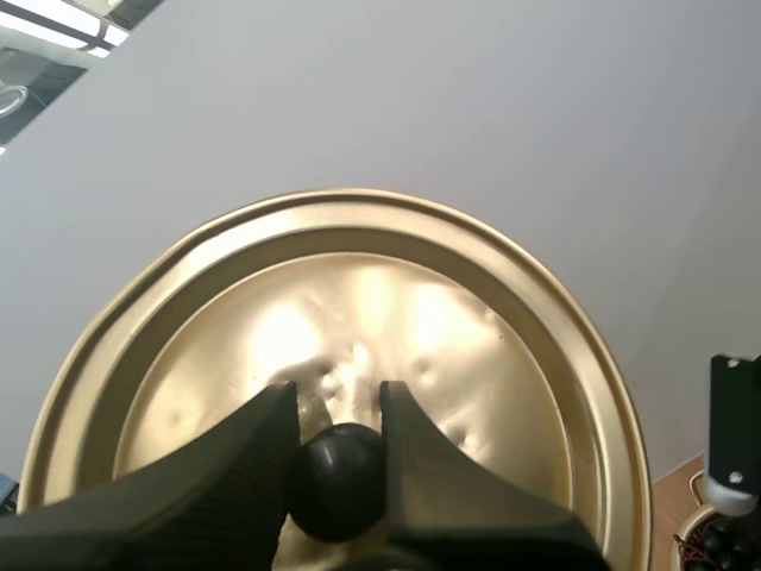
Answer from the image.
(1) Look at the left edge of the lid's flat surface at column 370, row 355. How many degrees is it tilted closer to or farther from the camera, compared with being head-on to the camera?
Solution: Farther from the camera by 3°.
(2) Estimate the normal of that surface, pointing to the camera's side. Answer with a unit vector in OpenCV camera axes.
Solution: [-0.03, -0.22, -0.97]
